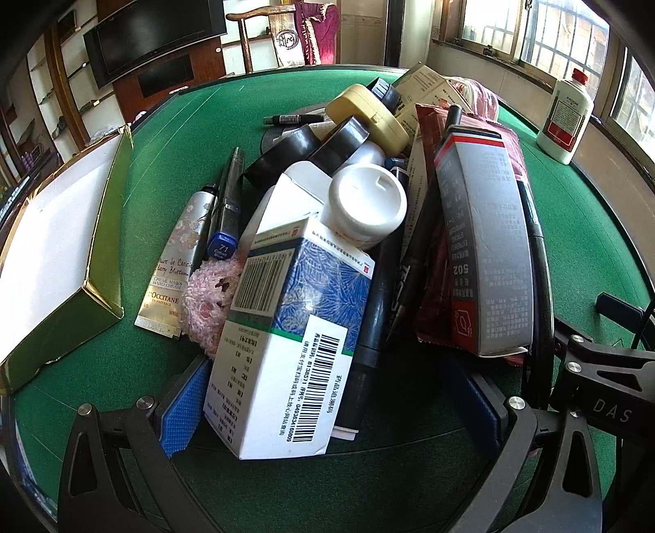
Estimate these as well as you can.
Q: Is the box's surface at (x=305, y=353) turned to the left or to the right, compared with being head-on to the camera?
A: to the right
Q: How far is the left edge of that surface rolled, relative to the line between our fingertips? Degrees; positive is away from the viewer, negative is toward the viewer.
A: -38
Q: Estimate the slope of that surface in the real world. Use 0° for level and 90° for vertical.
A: 46°
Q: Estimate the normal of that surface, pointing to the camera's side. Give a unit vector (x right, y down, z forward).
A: (0.63, -0.13, -0.77)
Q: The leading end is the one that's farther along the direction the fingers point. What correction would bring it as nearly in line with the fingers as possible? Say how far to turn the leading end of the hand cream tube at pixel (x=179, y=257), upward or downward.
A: turn it downward by 55°
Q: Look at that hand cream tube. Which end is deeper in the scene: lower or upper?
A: the upper end
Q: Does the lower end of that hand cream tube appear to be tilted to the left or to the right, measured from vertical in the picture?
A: to the left
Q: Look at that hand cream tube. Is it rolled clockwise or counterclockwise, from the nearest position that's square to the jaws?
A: clockwise
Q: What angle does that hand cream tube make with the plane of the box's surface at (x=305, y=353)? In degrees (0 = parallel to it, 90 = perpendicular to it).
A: 1°
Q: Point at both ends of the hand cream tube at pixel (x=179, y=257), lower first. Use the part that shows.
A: (x=152, y=332) and (x=214, y=186)
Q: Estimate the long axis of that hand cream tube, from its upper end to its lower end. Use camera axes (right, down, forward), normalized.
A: (-0.24, 0.90, -0.36)
